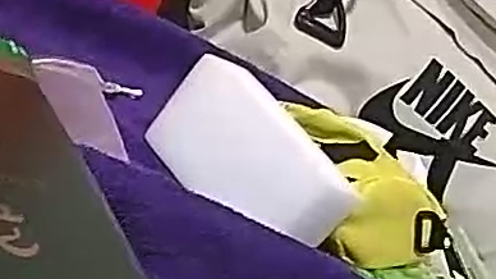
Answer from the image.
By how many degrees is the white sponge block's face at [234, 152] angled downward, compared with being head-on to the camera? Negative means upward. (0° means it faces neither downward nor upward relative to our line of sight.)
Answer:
-11
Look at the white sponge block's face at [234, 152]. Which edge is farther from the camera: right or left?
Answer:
left
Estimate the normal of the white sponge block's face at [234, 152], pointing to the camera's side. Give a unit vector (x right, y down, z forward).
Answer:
[-0.53, -0.17, -0.83]
